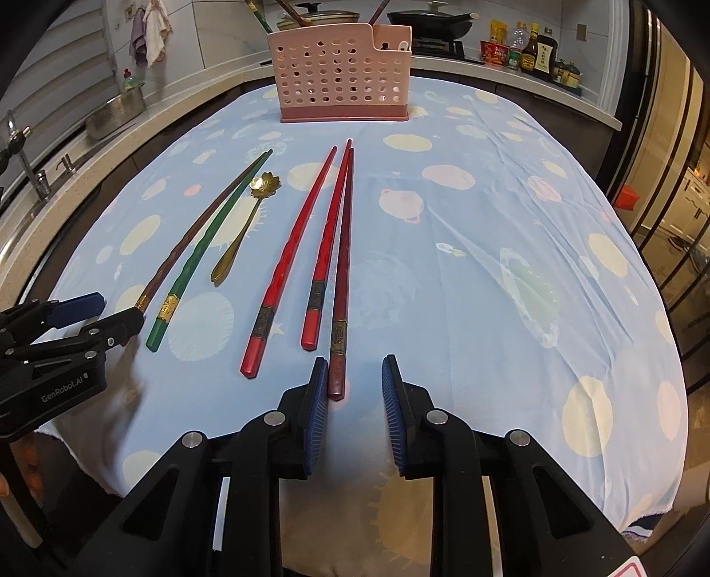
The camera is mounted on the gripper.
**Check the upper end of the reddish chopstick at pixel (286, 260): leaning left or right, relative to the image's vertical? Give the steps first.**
Ends: upper (335, 146); lower (247, 377)
Result: Right

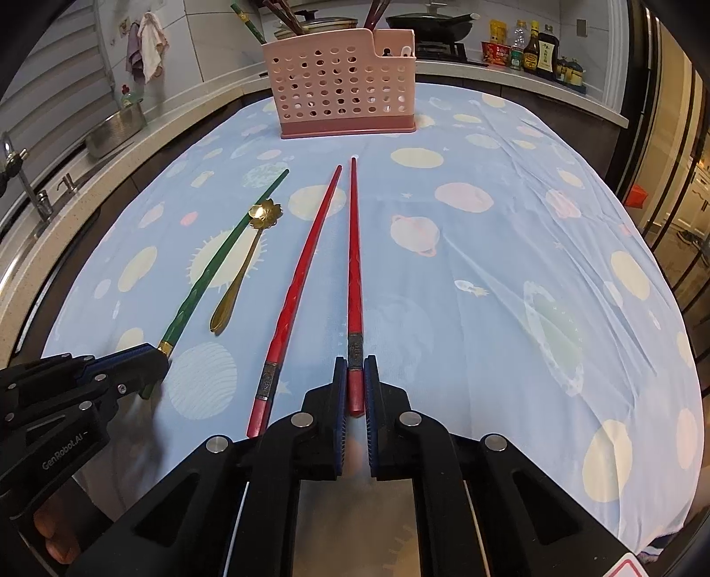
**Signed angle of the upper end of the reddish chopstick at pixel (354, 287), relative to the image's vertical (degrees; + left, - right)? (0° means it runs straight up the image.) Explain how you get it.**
Ends: upper (353, 157); lower (356, 416)
Result: 1

